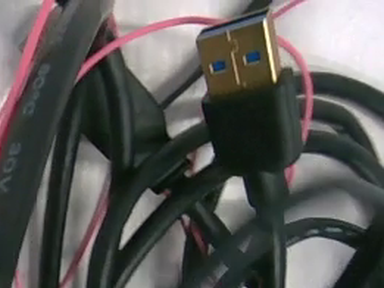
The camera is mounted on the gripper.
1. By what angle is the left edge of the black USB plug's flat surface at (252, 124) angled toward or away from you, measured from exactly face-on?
Away by 7°.
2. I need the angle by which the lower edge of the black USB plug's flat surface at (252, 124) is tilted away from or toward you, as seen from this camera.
Away by 23°.
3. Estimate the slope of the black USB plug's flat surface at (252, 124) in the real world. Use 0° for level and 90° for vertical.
54°.
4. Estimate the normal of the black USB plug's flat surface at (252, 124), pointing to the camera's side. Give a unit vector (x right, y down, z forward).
x=-0.18, y=0.41, z=-0.90
